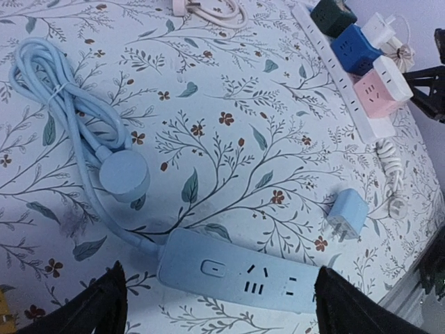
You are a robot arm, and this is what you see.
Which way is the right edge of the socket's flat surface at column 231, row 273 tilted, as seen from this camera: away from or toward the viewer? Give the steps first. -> Normal (right, down, forward): x=0.35, y=-0.34, z=-0.87
Result: away
